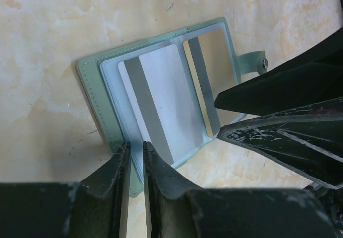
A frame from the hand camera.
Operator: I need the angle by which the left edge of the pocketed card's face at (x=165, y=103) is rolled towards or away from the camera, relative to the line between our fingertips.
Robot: 30 degrees towards the camera
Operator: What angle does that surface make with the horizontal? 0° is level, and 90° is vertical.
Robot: 2 degrees
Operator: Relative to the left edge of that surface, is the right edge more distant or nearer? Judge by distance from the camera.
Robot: More distant
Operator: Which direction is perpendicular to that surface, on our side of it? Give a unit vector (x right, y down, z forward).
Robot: x=0.64, y=0.01, z=-0.77
